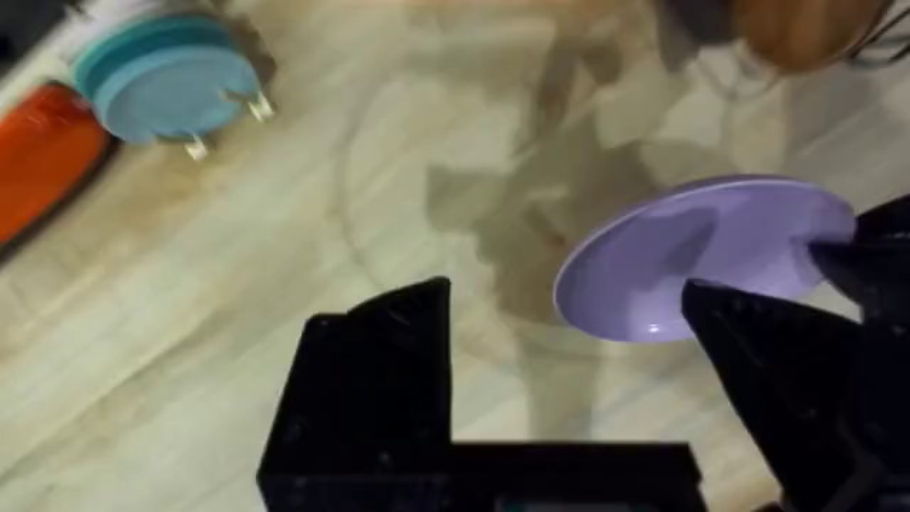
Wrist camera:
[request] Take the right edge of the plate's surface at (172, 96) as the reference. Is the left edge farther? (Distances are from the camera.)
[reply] No.
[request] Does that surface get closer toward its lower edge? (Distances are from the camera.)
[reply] No.
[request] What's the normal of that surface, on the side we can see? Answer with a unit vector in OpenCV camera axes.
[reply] x=0.47, y=0.88, z=-0.09
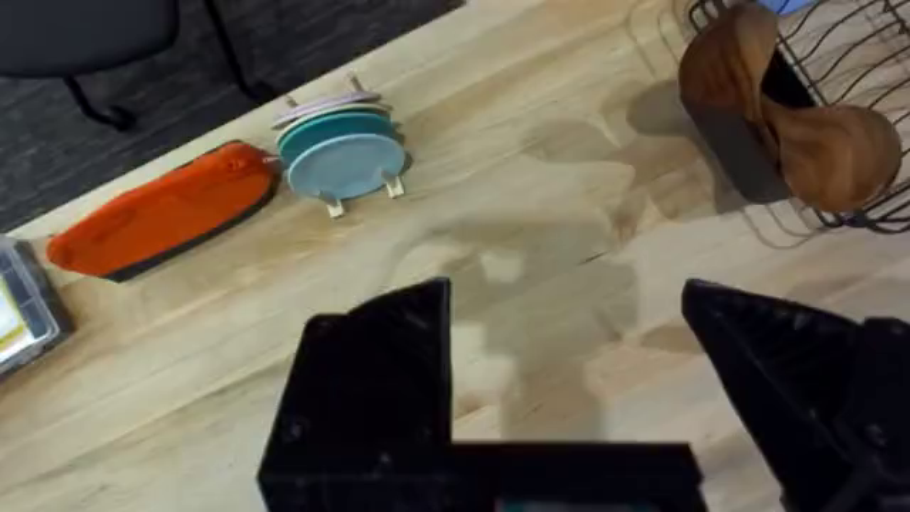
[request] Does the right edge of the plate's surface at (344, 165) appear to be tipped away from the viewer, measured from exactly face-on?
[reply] Yes.
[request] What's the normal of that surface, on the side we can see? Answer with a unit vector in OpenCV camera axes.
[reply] x=0.30, y=0.90, z=-0.33
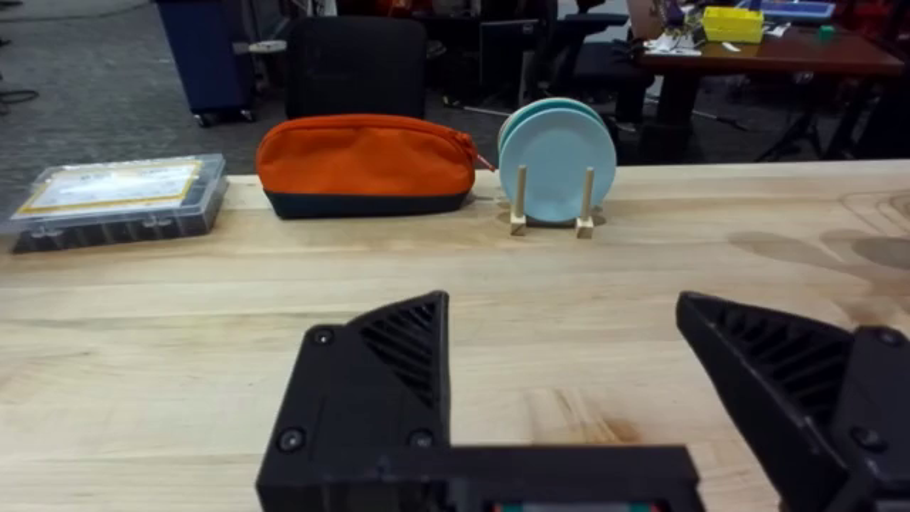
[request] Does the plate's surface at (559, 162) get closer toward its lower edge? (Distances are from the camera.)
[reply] No.
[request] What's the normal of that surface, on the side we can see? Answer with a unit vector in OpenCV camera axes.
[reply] x=-0.08, y=0.42, z=-0.90
